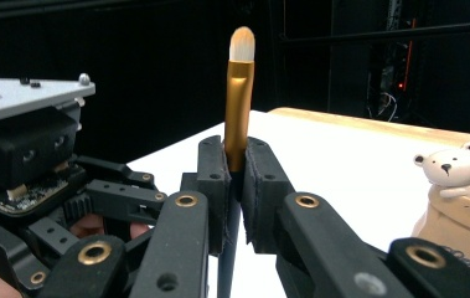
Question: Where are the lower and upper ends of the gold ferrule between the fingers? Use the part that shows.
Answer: 233,171 and 242,60

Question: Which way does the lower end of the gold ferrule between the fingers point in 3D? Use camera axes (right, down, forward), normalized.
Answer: x=-0.08, y=0.93, z=0.36

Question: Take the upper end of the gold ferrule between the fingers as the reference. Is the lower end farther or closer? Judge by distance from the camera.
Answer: Farther.

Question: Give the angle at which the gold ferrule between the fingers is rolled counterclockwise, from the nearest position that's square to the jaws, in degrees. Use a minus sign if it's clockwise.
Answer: -2

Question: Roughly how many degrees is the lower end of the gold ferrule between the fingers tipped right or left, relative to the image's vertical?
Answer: 5 deg left.

